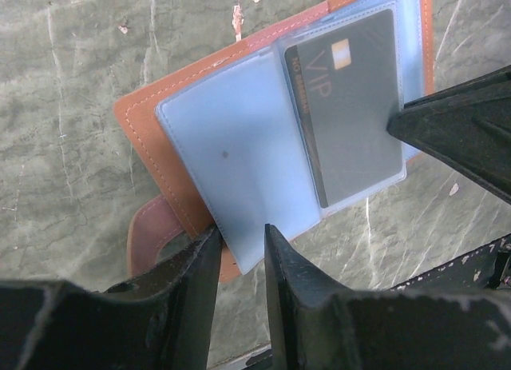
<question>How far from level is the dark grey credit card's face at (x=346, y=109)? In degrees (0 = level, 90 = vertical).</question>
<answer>4 deg</answer>
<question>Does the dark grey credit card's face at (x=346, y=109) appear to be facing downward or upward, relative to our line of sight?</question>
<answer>down</answer>
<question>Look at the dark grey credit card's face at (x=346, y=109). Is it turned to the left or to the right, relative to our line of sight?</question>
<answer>right</answer>
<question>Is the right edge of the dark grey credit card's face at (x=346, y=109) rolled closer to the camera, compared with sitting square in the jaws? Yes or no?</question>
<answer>no</answer>
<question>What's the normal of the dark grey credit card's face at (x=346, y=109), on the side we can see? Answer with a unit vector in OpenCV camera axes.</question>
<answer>x=0.38, y=0.37, z=-0.85</answer>
